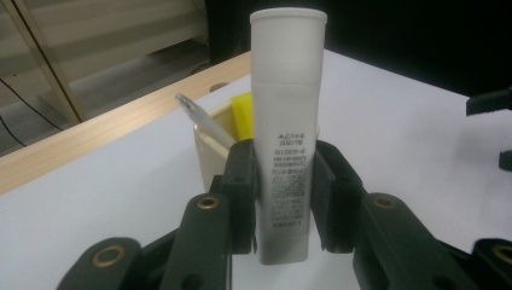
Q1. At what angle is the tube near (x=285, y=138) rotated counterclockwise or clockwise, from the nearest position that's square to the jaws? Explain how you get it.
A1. Ends: upper (x=290, y=8); lower (x=280, y=265)
Axis, lower to upper (right, down, forward): (0.00, -0.96, -0.27)
Fingers: (0.00, -0.30, 0.95)
Result: 0 degrees

